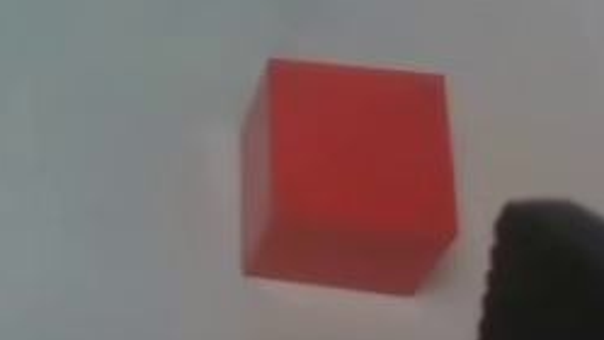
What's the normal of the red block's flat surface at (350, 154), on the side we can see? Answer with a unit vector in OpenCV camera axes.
(0.23, -0.42, -0.88)
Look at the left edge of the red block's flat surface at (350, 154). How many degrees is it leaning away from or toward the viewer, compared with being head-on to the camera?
toward by 16°
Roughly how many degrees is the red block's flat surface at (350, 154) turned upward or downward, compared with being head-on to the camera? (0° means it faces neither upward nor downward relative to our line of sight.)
up by 26°
